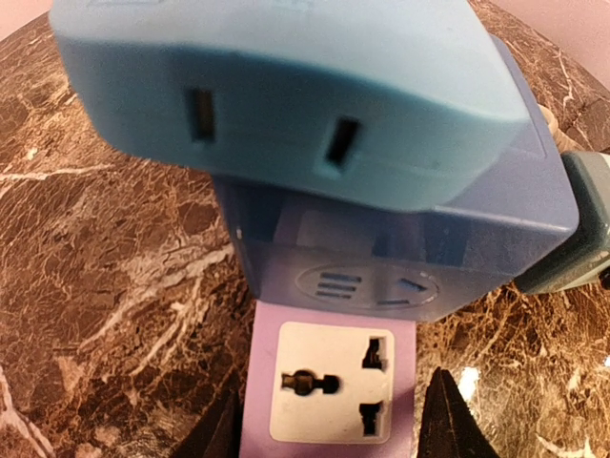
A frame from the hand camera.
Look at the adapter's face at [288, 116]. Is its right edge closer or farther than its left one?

closer

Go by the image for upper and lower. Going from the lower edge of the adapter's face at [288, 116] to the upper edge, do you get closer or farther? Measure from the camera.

closer

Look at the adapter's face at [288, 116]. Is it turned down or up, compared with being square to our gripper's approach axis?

down

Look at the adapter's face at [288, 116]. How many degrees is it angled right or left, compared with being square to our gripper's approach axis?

9° left

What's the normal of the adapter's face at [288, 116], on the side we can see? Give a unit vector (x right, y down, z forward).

[-0.11, 0.83, -0.55]

